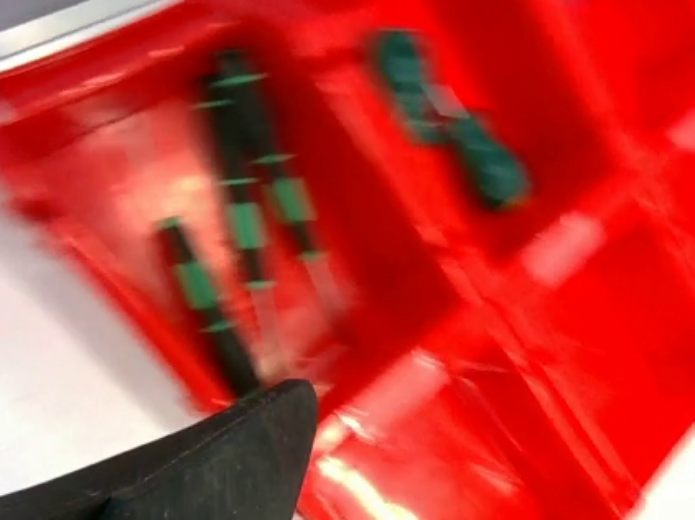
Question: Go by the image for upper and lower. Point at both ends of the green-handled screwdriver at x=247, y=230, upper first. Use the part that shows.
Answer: x=212, y=76 and x=279, y=371

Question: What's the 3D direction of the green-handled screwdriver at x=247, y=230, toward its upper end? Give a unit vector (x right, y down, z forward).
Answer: [-0.18, -0.98, -0.05]

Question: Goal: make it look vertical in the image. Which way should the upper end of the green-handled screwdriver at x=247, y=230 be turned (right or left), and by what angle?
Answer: Turn it 13° right

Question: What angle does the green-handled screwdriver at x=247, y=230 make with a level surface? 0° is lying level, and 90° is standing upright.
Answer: 6°

